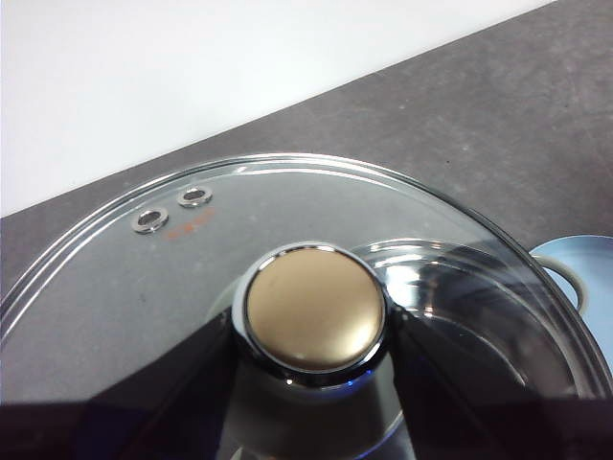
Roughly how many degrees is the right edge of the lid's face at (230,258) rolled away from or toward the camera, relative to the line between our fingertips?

1° away from the camera

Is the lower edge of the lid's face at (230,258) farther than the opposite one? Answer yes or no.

No

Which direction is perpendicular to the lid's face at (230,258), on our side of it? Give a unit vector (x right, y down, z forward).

[0.00, -0.58, -0.81]

